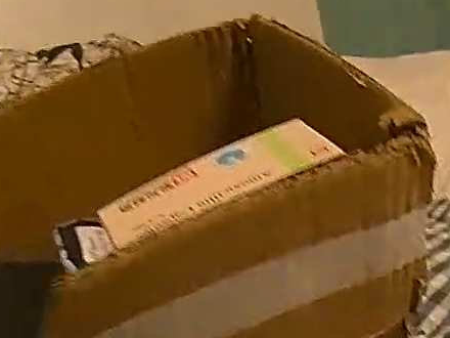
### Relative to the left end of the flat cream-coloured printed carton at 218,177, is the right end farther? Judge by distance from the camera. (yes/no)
yes

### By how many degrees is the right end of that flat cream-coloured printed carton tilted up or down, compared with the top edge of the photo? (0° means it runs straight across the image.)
24 degrees up

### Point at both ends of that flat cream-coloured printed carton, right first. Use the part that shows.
335,131 and 105,234

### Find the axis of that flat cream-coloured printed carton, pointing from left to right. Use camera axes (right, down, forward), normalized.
[0.91, -0.38, 0.18]

